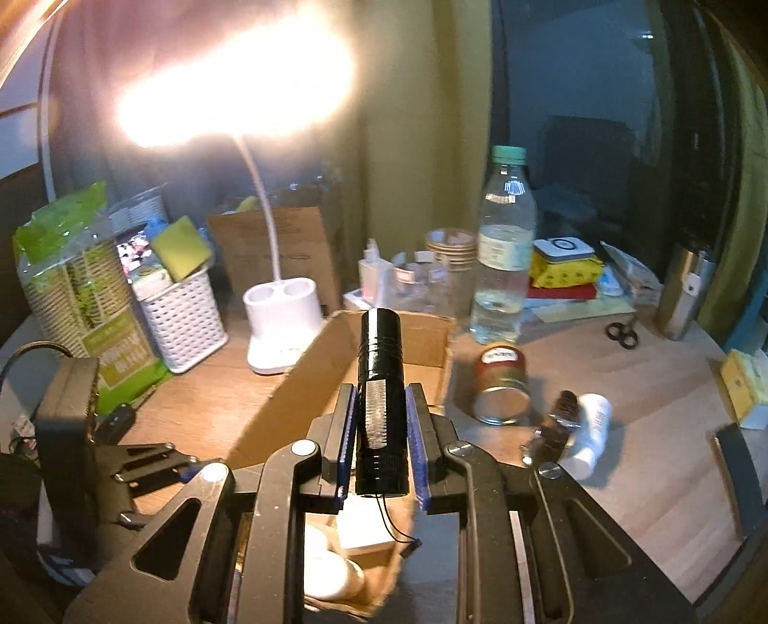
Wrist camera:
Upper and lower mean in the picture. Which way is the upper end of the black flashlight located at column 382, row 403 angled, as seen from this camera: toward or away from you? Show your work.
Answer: Ends: upper column 383, row 307; lower column 379, row 498
Axis, lower to upper (right, down, forward): [0.01, -0.76, 0.65]
Result: Away from me.
